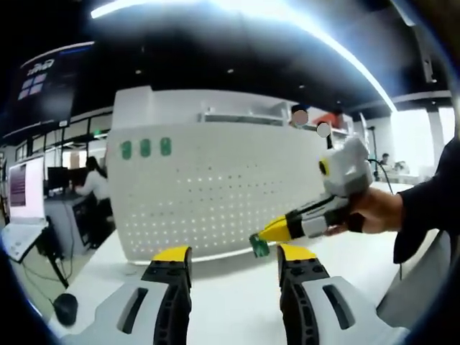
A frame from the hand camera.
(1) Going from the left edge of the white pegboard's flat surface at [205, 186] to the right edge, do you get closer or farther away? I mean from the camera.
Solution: farther away
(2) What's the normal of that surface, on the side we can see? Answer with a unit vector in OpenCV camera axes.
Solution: [0.30, 0.05, -0.95]
